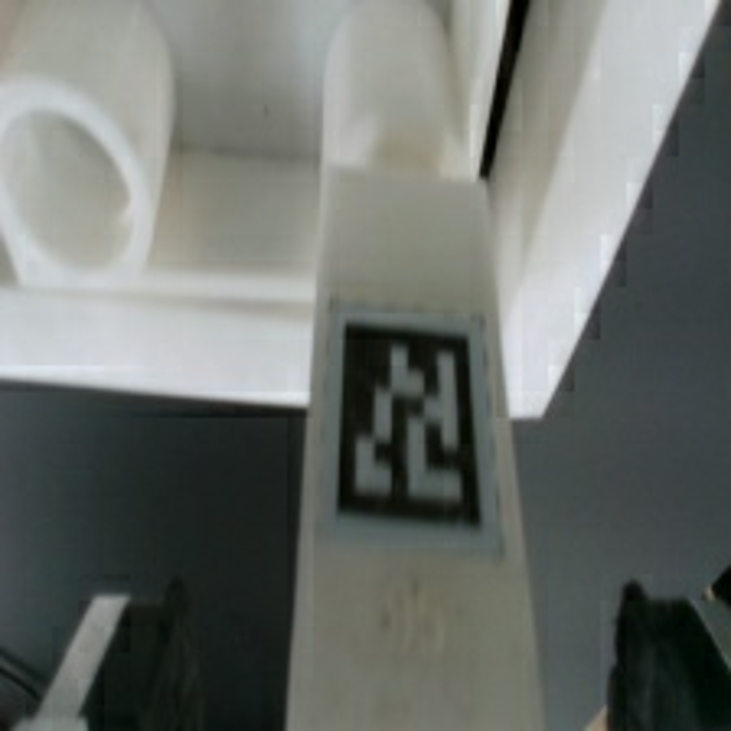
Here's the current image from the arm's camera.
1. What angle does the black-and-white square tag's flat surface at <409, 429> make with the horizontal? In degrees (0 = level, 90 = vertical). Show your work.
Normal (right, down, forward): (0.06, -0.60, -0.80)
Up: (0.03, 0.79, -0.61)
Result: 89 deg.
